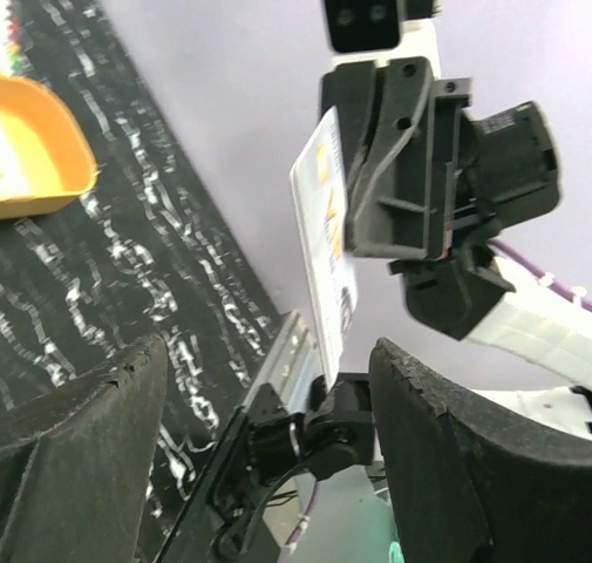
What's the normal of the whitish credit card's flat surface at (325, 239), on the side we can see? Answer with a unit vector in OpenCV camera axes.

[0.94, 0.03, -0.33]

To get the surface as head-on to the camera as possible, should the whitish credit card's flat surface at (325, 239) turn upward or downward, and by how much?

turn it up by 1 degree

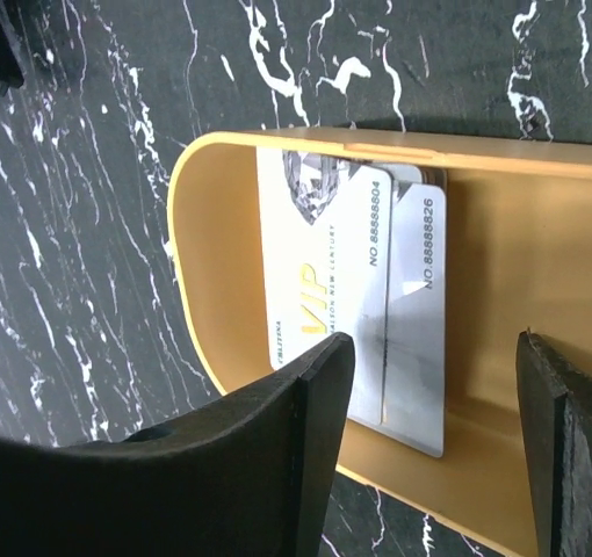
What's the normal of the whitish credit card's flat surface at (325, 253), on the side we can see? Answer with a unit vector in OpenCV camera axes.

[-0.72, 0.33, -0.61]

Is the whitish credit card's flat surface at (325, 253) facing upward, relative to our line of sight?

no

